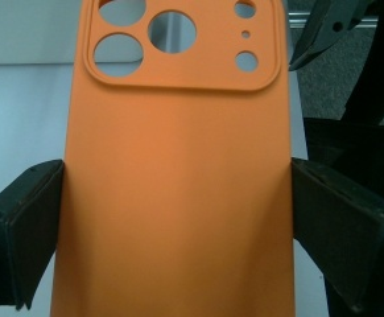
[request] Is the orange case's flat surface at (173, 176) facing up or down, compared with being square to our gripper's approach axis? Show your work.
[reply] Normal (right, down, forward): (0.14, -0.16, -0.98)
Fingers: (-0.15, -0.32, 0.94)
Result: Up
